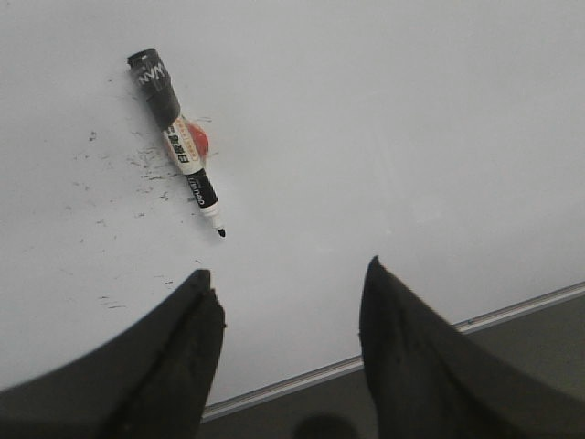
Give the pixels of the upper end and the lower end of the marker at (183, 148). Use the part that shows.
(141, 51) and (221, 237)
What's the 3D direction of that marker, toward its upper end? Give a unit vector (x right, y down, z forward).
(-0.27, -0.82, -0.51)
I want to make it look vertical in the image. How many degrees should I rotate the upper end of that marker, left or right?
Turn it right by 23°.
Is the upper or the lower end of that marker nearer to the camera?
Upper.
